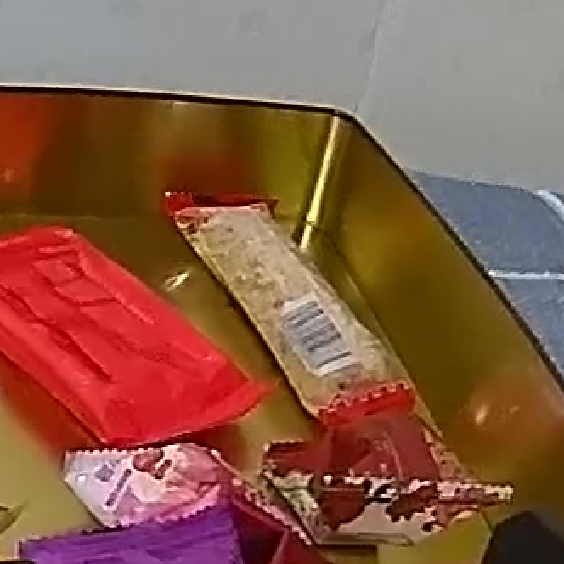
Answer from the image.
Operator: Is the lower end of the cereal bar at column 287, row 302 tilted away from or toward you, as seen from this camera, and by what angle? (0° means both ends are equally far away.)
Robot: toward by 40°
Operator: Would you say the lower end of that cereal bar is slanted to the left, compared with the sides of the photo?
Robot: nope
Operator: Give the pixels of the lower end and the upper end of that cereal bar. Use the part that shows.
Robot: column 374, row 416 and column 195, row 191
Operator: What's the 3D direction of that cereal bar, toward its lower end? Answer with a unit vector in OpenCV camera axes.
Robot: (0.50, 0.58, -0.65)
